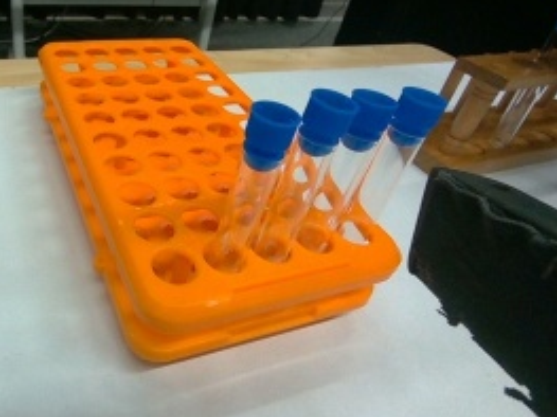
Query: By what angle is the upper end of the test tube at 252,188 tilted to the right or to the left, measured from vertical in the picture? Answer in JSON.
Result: {"direction": "right", "degrees": 21}
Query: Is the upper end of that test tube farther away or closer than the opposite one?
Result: Closer.
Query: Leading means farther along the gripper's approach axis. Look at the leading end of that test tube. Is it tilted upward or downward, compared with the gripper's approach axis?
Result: Down.
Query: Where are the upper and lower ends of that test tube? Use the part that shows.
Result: 284,104 and 220,270
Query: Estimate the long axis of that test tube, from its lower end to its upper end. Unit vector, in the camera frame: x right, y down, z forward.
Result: x=0.30, y=-0.65, z=-0.70
